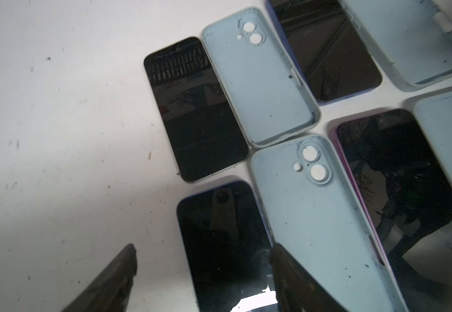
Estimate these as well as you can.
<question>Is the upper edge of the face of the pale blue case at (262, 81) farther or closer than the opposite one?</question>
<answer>Farther</answer>
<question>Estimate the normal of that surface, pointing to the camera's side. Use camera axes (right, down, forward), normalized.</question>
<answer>x=0.04, y=-0.25, z=-0.97</answer>
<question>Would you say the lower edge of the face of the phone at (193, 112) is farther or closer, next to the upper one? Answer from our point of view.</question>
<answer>Closer</answer>
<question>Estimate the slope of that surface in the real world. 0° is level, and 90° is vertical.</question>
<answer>1°</answer>
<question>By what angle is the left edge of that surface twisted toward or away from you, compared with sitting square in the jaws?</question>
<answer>Away by 5°</answer>
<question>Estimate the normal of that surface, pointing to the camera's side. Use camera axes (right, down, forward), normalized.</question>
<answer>x=0.05, y=-0.22, z=-0.97</answer>
